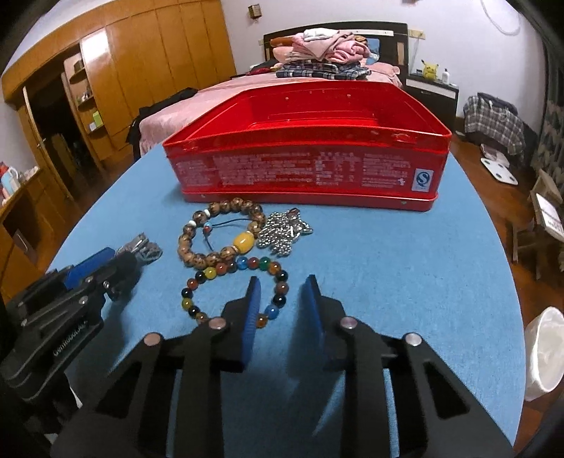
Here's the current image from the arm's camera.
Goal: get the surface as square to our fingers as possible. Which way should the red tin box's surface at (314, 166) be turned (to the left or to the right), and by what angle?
turn it to the right by 15 degrees
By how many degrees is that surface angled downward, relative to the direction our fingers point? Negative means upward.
33
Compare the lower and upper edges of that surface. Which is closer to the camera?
the upper edge
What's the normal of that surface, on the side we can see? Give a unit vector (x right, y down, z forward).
(-0.23, 0.71, -0.66)
